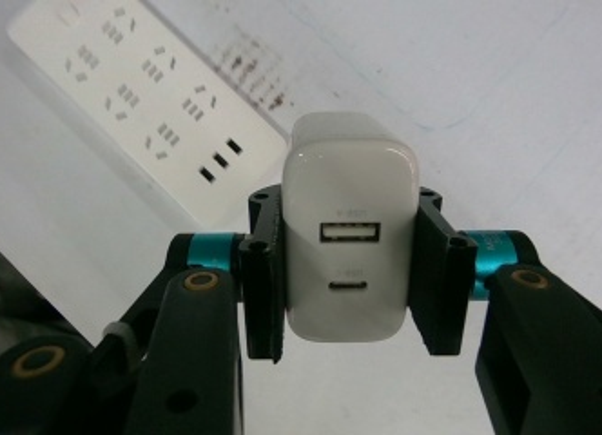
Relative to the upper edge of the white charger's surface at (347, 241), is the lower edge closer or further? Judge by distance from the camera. Further.
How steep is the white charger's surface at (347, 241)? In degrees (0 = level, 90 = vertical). 20°.
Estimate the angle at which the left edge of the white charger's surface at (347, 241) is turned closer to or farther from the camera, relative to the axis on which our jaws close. 1° closer to the camera.
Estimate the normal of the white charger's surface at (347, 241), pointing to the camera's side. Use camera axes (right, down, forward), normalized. x=0.02, y=0.31, z=-0.95
